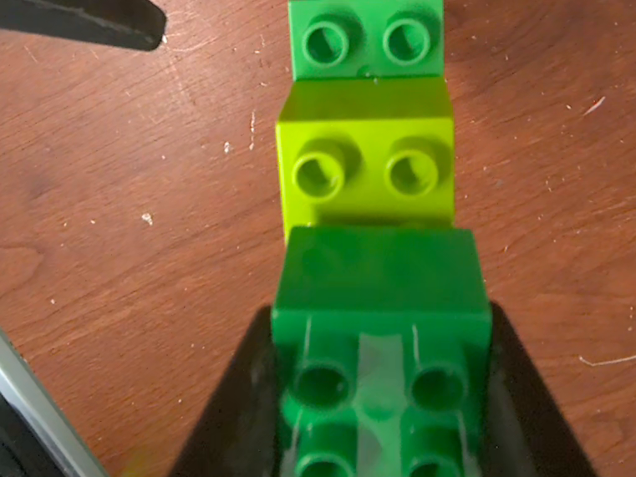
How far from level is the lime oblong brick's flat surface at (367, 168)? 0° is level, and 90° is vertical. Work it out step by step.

Normal (right, down, forward): x=-0.16, y=0.47, z=-0.87
Up: x=-0.09, y=0.61, z=-0.79
Result: 10°

